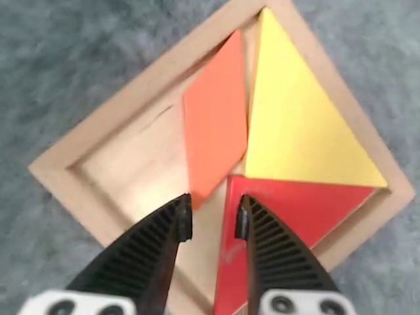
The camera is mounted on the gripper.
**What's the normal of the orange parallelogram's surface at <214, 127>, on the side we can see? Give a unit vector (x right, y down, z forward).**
x=0.09, y=0.10, z=-0.99

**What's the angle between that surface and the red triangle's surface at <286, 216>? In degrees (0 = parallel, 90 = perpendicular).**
3 degrees

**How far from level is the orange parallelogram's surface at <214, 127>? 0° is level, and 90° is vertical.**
3 degrees

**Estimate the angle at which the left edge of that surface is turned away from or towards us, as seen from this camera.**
6 degrees towards

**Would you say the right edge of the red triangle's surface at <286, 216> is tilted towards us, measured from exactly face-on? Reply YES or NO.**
NO

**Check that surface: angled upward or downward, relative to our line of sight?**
down

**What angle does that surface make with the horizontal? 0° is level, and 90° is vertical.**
0 degrees

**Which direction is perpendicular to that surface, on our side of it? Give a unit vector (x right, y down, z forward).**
x=0.13, y=0.11, z=-0.99

